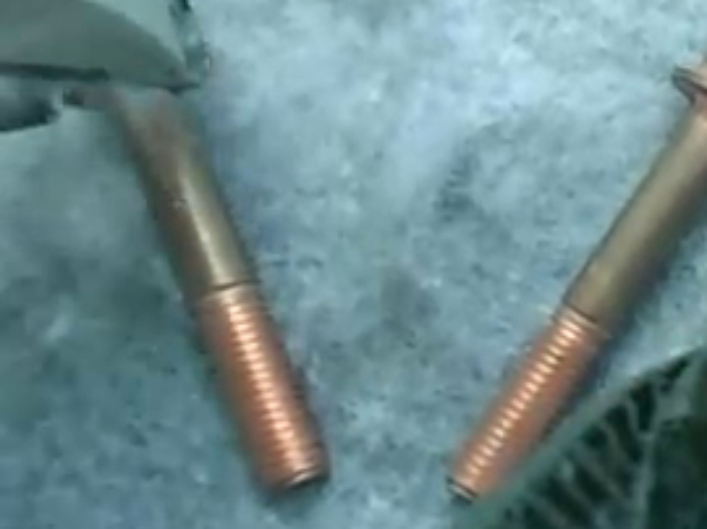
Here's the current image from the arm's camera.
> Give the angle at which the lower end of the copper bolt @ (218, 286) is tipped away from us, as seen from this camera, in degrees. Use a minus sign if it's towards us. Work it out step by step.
Ends: lower (299, 487); upper (136, 79)
Axis, upper to lower (right, down, forward): x=0.36, y=0.91, z=-0.22
Result: -14
